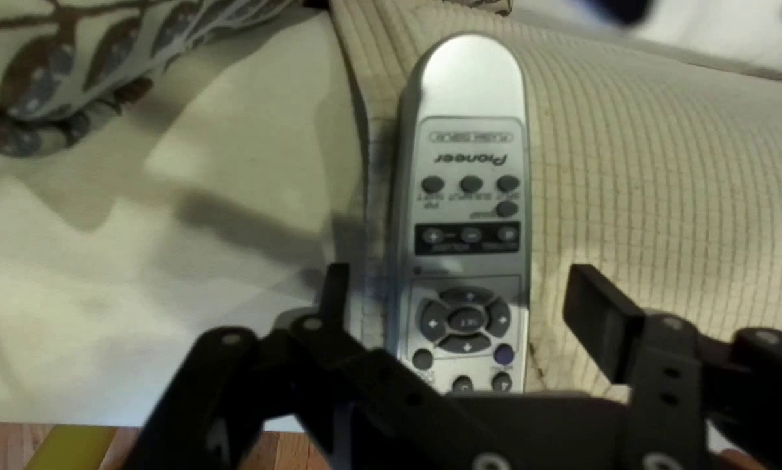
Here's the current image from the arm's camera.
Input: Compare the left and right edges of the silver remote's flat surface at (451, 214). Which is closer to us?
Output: the left edge
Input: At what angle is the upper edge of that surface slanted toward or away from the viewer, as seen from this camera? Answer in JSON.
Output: {"direction": "toward", "degrees": 8}
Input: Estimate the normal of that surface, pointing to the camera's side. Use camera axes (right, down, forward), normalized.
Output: [0.19, 0.17, -0.97]
